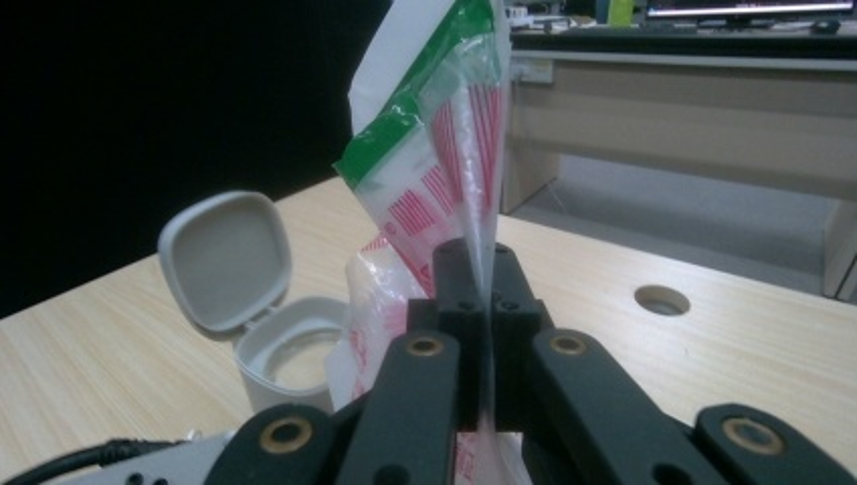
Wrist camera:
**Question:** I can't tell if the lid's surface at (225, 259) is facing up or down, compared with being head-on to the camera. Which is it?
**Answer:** Down.

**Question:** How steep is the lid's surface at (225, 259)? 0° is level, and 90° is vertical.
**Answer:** 90 deg.

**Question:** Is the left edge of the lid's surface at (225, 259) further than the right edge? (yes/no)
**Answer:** No.

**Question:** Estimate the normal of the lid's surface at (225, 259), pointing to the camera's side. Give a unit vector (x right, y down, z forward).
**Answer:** x=0.86, y=0.20, z=-0.46

